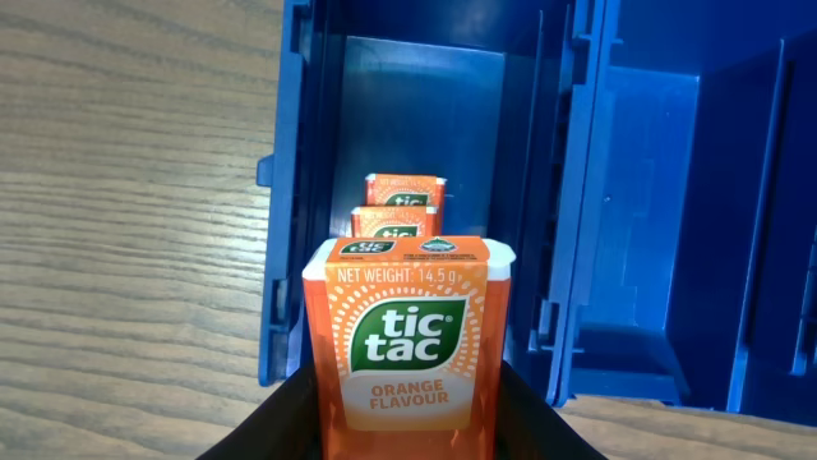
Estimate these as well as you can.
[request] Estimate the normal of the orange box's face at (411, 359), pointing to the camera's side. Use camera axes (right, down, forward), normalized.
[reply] [0.01, 0.26, -0.97]
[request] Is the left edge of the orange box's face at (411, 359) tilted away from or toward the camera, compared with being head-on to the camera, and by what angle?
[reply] 1 degree toward the camera
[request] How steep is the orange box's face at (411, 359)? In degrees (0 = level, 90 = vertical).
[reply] 11 degrees
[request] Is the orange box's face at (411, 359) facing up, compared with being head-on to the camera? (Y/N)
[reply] N
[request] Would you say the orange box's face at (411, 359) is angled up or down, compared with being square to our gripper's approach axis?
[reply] up
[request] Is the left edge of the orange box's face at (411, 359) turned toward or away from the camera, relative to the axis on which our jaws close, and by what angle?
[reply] 3 degrees toward the camera
